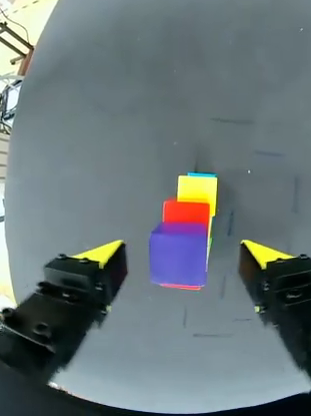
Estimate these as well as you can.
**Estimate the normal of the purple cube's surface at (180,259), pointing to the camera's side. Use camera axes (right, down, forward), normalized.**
(-0.19, 0.19, -0.96)

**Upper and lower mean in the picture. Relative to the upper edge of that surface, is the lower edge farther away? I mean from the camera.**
Yep.

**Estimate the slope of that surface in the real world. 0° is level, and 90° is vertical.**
4 degrees.

